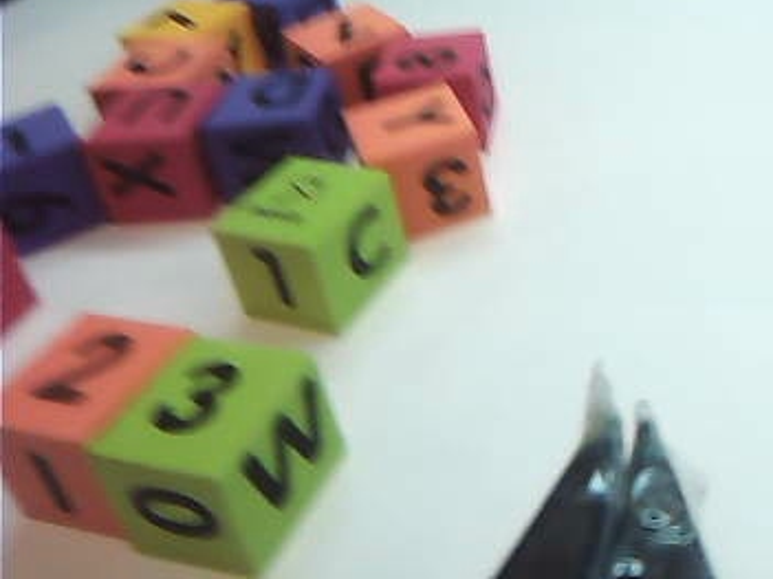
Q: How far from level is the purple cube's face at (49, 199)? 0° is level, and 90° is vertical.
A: 87 degrees
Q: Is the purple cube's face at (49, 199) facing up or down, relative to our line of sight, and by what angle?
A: down by 28 degrees
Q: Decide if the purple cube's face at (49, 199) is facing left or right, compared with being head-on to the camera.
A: right
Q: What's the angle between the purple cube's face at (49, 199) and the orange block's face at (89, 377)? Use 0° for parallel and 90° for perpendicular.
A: 88 degrees
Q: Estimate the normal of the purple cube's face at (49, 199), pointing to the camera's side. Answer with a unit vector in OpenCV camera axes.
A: (0.45, 0.52, -0.72)
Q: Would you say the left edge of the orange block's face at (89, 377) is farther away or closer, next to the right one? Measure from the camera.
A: farther away
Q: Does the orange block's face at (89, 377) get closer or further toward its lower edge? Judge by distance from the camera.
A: closer
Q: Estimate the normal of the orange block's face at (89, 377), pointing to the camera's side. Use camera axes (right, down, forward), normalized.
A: (-0.25, -0.74, -0.63)
